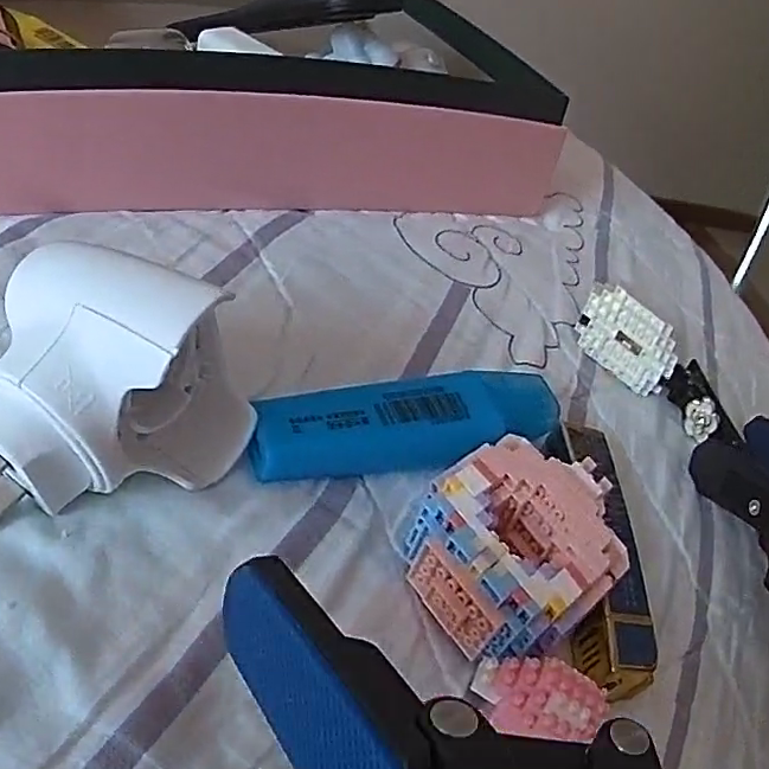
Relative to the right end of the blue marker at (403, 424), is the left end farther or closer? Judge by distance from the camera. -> Closer.
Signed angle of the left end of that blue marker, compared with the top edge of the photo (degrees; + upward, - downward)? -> -10
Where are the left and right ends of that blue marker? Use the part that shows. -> (245, 450) and (557, 393)
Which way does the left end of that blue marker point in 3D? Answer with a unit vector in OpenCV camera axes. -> x=-0.85, y=0.11, z=-0.52
